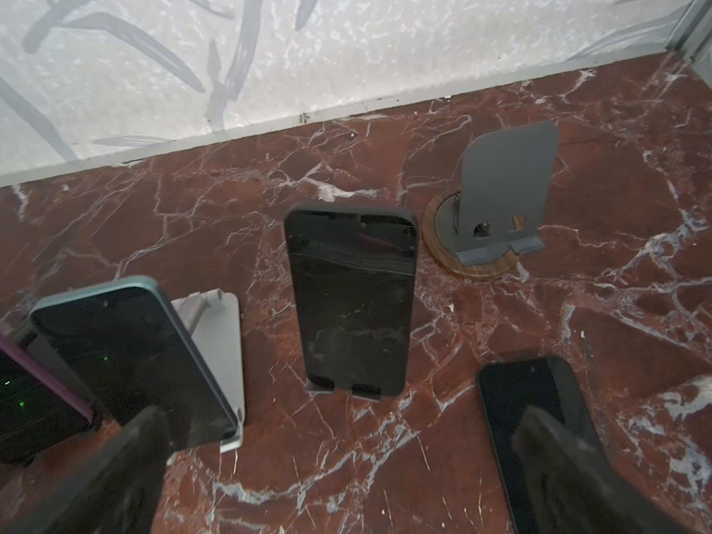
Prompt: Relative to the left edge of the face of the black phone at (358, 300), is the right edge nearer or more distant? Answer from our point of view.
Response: nearer

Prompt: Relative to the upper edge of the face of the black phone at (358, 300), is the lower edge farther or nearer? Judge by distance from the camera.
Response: farther

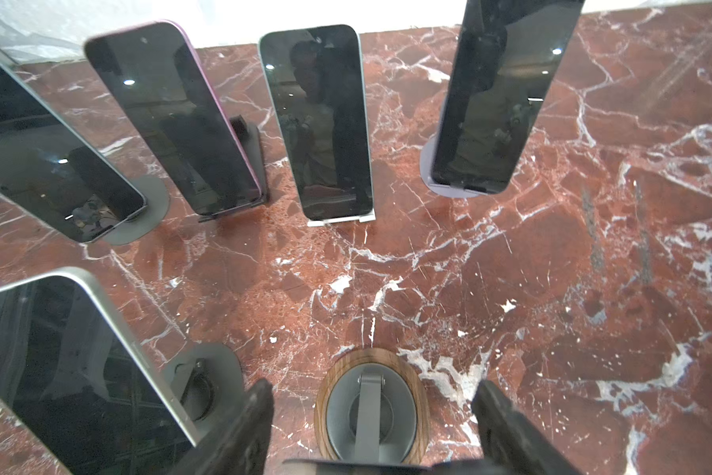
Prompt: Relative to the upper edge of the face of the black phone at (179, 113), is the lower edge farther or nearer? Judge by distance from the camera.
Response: farther

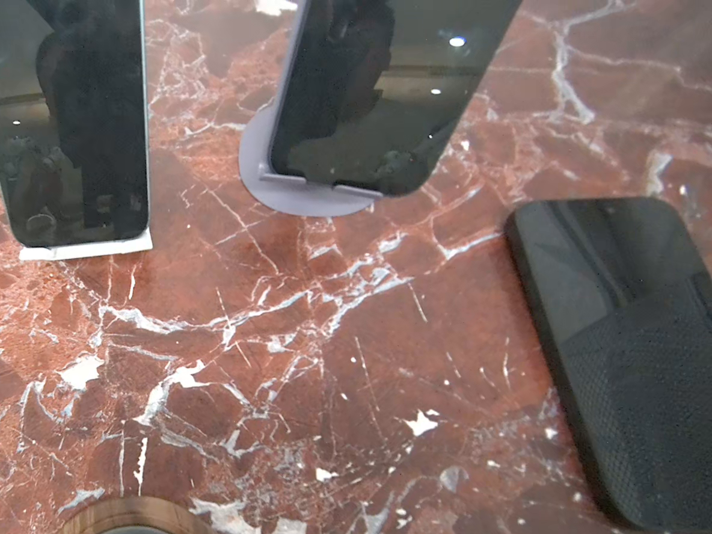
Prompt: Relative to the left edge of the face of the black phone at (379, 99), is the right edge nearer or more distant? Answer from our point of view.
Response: more distant

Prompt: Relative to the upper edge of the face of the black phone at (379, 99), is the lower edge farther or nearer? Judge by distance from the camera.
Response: farther

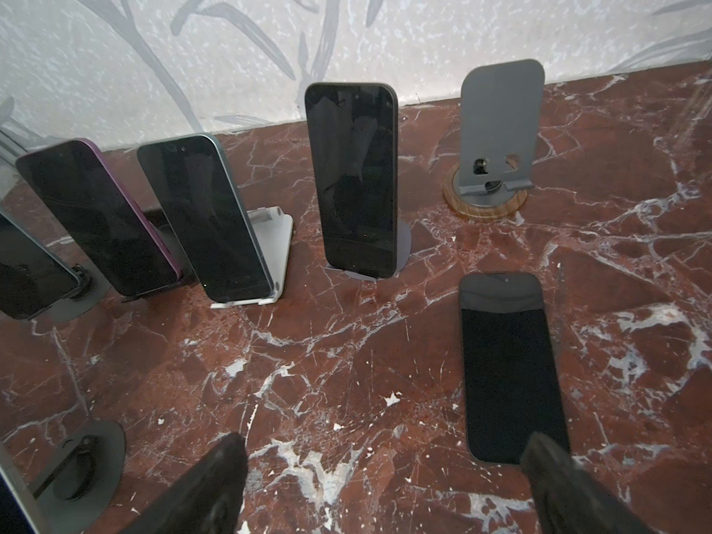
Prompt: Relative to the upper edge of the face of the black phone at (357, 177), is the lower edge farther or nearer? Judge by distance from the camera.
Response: farther

